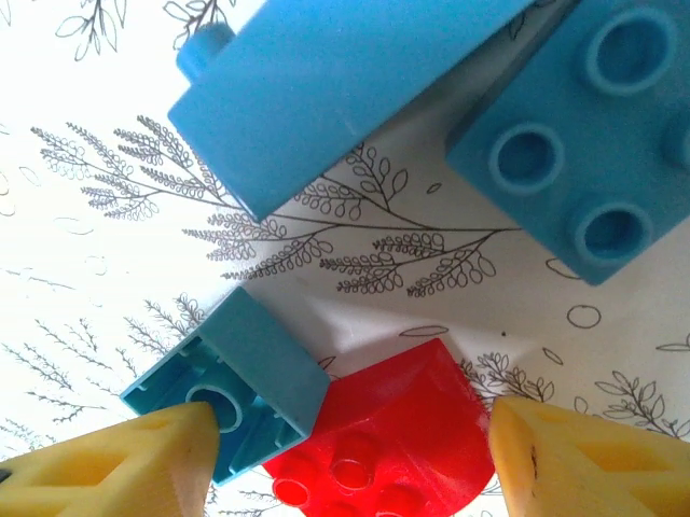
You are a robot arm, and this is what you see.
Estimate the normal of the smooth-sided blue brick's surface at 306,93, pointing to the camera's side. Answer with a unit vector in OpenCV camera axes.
x=-0.21, y=0.40, z=-0.89
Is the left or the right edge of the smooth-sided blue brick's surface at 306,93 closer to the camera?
right
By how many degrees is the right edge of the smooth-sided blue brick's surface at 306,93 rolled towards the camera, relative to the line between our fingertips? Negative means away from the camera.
12
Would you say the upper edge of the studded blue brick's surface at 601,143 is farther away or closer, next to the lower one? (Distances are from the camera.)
closer
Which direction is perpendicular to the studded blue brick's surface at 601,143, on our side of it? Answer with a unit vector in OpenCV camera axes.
x=-0.18, y=0.39, z=-0.90
